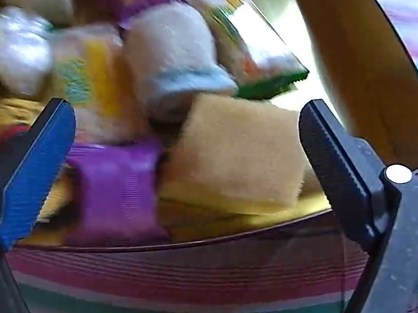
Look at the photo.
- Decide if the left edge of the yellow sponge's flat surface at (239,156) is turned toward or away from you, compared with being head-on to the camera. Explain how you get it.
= Normal (right, down, forward): (0.07, -0.28, -0.96)
Result: Toward me
